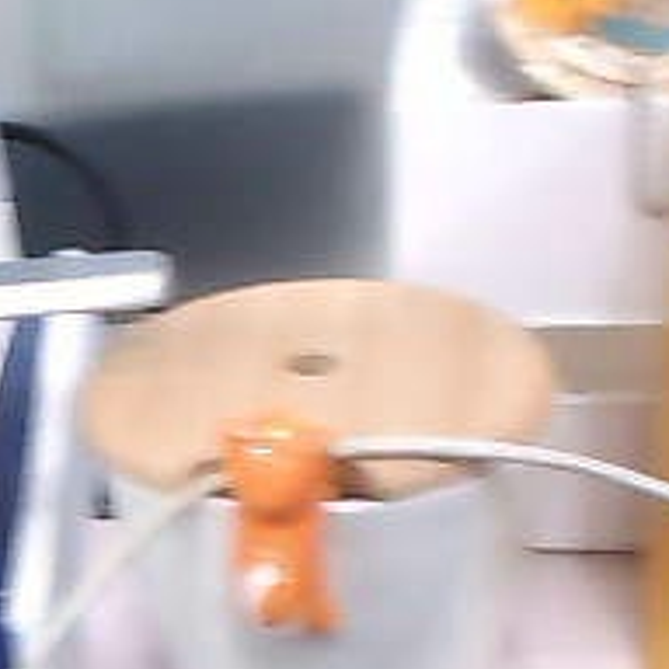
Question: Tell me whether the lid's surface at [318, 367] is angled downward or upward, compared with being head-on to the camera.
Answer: Up

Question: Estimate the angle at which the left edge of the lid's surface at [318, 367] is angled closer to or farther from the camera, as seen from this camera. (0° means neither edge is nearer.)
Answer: 3 degrees farther

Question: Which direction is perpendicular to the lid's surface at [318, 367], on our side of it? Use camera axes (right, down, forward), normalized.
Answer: x=-0.02, y=-0.89, z=-0.45

